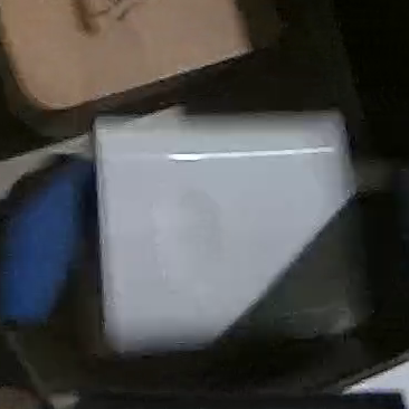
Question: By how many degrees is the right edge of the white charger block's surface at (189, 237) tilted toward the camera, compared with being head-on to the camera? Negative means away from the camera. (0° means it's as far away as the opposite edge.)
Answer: 4

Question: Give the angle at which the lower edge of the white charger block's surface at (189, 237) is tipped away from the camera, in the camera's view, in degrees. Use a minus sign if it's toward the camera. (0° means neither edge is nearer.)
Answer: 20

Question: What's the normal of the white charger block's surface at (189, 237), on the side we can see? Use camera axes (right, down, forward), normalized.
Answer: (-0.05, 0.30, -0.95)

